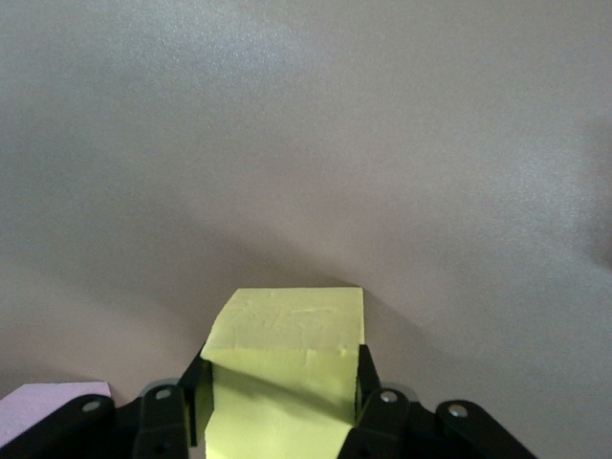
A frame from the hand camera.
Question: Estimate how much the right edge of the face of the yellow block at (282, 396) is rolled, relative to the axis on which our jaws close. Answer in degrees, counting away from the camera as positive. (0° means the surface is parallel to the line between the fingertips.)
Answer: -6

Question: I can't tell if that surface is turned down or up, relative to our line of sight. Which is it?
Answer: Down.

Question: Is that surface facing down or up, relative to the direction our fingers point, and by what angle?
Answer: 5 degrees down.

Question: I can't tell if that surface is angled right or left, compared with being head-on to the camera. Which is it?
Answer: Left.

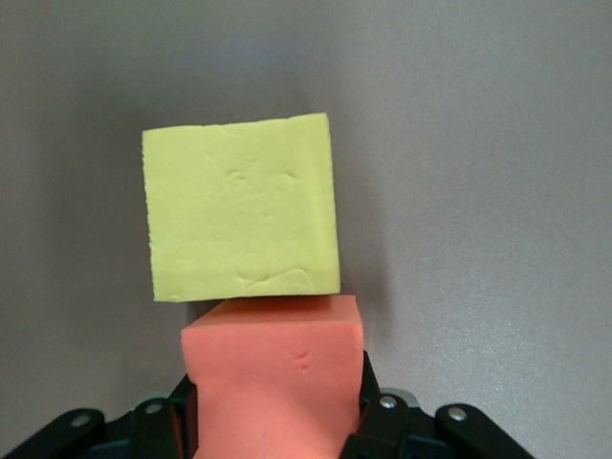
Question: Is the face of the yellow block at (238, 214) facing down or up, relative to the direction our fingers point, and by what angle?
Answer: 6 degrees up.

